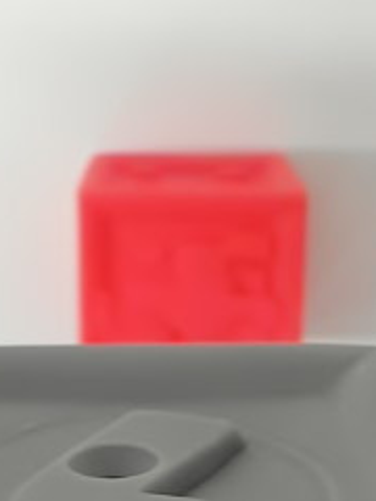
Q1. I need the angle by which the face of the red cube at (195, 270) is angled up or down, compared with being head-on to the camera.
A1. Down by 13 deg

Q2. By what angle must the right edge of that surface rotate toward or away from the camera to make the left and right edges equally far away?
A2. 0 deg

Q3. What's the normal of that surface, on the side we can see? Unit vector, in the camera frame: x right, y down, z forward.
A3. (-0.01, 0.21, -0.98)

